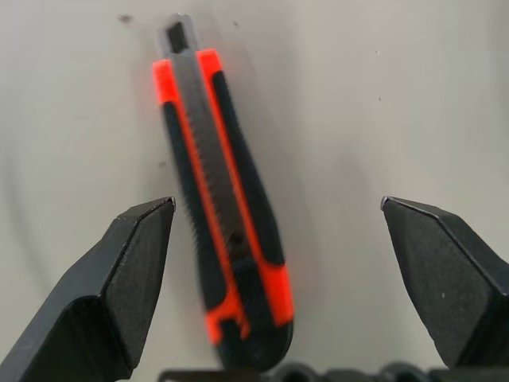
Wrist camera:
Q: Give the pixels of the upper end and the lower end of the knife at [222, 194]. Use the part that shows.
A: [177, 15] and [267, 370]
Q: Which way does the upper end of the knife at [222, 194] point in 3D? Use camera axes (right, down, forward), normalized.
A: x=-0.25, y=-0.97, z=0.04
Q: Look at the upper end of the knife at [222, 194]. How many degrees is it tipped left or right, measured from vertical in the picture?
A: Left by 14°
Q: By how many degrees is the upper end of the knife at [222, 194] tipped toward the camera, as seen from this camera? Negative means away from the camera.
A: -4
